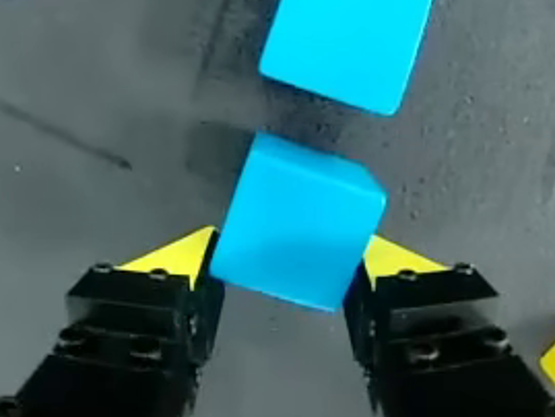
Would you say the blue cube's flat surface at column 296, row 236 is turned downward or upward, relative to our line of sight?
Down.
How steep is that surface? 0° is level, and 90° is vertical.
2 degrees.
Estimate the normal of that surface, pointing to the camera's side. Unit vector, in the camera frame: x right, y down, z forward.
(-0.03, 0.31, -0.95)
